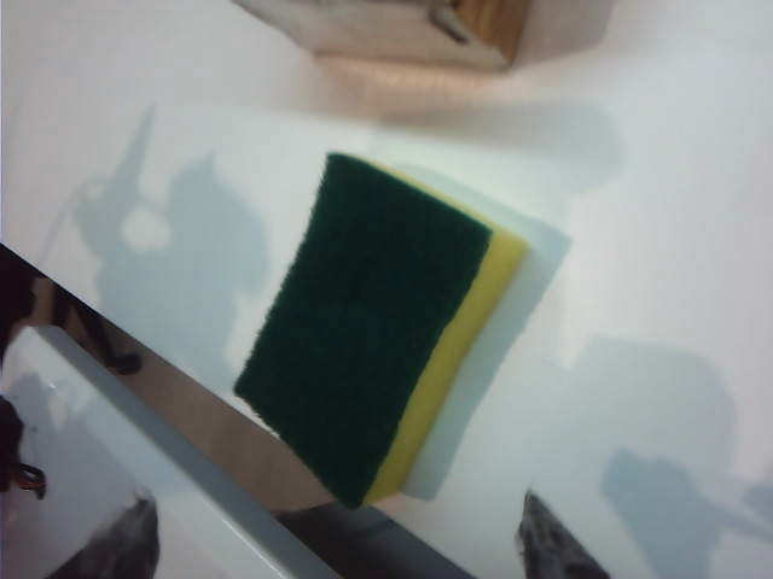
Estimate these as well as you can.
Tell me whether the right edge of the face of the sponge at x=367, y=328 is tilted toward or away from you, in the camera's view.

toward me

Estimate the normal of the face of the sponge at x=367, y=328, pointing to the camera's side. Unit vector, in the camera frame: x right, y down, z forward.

[-0.63, -0.03, -0.77]

